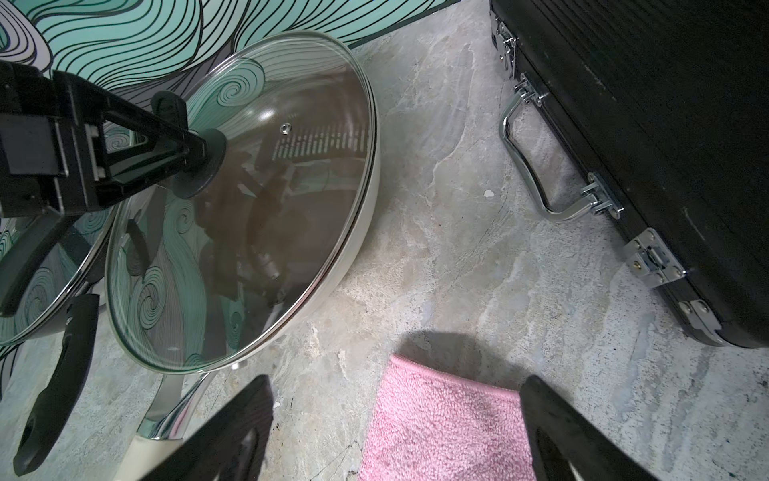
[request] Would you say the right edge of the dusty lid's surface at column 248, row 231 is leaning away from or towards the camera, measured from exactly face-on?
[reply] towards
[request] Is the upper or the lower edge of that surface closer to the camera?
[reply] lower
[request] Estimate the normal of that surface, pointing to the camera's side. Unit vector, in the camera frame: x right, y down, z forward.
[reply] x=-0.28, y=-0.32, z=-0.90
